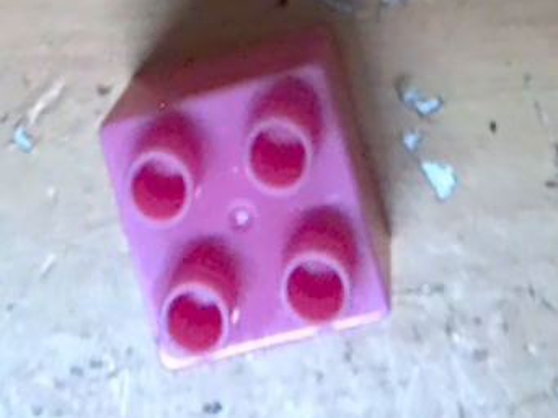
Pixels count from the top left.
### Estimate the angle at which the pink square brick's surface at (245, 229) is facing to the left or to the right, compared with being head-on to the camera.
To the left by 7 degrees.

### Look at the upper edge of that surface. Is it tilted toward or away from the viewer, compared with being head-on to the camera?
Toward the viewer.

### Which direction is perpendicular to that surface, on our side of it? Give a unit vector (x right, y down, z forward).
x=-0.08, y=0.34, z=-0.94

